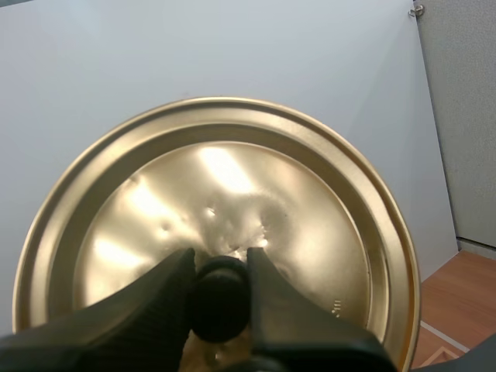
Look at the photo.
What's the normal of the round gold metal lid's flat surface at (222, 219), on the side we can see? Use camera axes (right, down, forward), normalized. x=0.00, y=-0.09, z=-1.00
